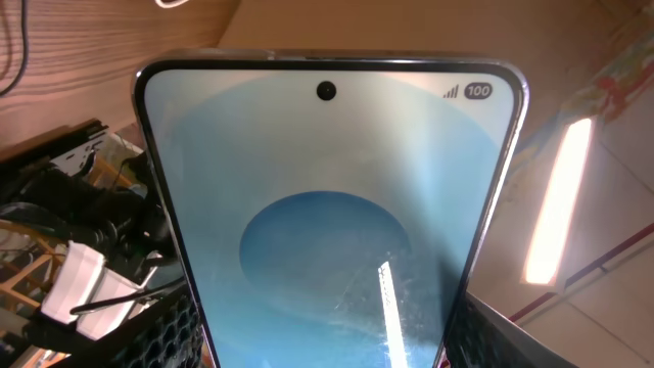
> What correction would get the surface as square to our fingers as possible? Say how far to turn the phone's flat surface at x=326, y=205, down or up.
turn it up by 3°
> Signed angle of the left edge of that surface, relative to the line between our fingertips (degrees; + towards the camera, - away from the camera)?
-2
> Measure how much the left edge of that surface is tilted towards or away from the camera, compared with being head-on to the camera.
away from the camera by 3°
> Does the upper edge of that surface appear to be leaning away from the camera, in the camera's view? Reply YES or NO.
NO
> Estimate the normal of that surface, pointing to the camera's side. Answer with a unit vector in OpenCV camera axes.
[-0.04, 0.48, -0.88]
